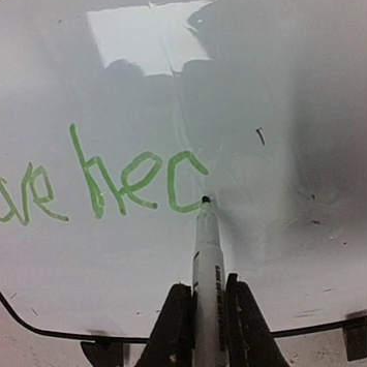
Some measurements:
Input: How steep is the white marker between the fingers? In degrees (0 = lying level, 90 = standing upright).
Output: 43 deg.
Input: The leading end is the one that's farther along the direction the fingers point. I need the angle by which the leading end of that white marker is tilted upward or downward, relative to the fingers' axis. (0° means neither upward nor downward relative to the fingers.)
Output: Downward by 18 deg.
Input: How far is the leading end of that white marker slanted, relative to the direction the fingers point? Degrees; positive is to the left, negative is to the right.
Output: 0
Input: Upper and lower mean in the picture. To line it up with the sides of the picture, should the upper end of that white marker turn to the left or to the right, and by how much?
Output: Turn it to the right by 1 deg.
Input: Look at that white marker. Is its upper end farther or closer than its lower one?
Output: Farther.
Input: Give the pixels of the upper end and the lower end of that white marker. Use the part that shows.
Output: (207, 196) and (210, 366)
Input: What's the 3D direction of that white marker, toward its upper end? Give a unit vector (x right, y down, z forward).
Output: (0.06, -0.32, 0.94)
